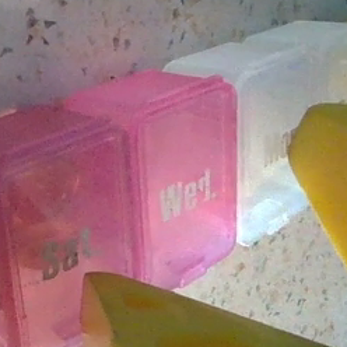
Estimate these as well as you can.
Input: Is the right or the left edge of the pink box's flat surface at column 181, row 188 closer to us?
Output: left
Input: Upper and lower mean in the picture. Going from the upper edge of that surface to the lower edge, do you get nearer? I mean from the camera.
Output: no
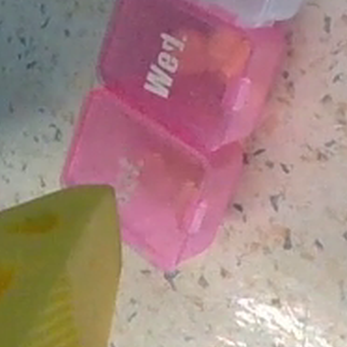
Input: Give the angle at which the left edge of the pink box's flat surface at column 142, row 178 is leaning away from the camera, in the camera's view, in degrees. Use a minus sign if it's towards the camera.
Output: 42
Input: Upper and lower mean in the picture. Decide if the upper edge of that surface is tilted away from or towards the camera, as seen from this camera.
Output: towards
